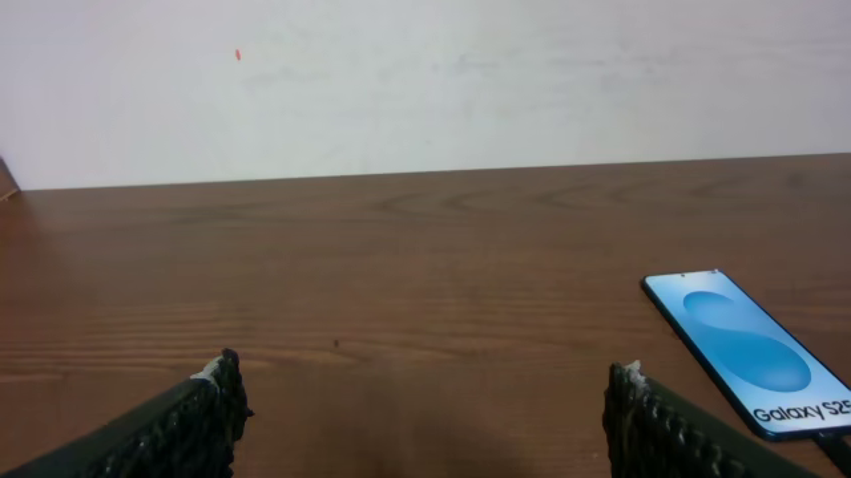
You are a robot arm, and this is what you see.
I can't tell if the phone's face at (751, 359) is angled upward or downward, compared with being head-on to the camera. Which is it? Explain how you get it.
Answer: Normal (right, down, forward): (-0.08, -0.84, -0.54)
Result: Upward.
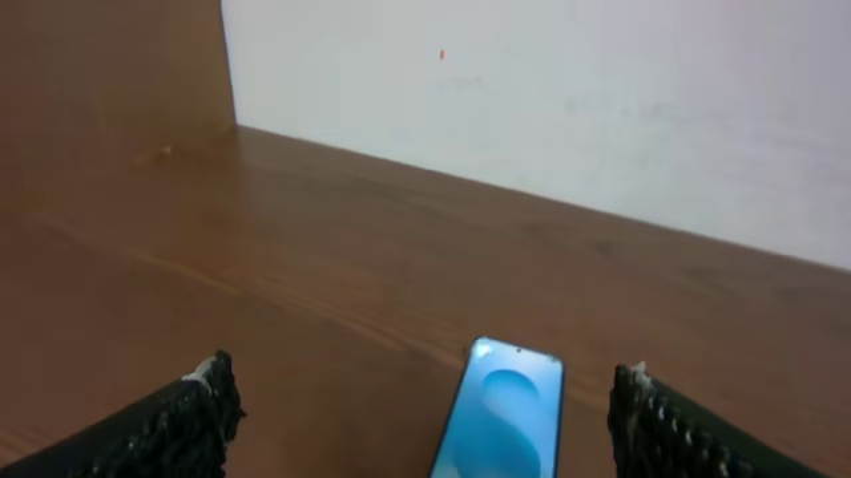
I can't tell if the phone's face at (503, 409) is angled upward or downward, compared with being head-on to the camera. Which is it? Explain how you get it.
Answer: Normal (right, down, forward): (0.07, -0.82, -0.57)
Result: Upward.
